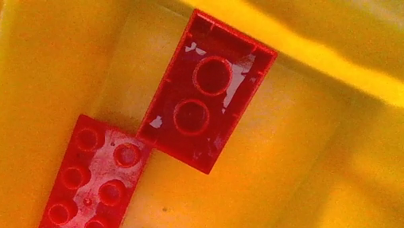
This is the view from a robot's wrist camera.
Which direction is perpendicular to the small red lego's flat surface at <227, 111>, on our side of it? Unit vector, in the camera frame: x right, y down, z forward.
(0.03, 0.11, -0.99)

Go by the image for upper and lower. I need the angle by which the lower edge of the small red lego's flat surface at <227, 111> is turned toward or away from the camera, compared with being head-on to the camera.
6 degrees away from the camera

